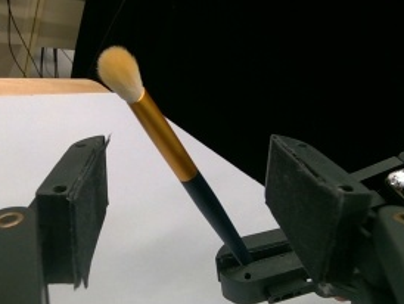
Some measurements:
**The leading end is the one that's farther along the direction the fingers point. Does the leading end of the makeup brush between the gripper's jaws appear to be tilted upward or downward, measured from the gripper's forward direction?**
downward

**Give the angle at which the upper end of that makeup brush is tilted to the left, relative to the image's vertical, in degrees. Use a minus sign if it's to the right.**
34

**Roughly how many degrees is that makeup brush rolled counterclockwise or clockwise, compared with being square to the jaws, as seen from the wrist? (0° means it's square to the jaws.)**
counterclockwise by 30°

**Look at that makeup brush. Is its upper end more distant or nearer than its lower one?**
nearer

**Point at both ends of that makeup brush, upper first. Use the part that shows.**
(104, 50) and (249, 262)

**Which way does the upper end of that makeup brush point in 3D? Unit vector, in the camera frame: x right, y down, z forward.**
(-0.38, -0.64, -0.67)

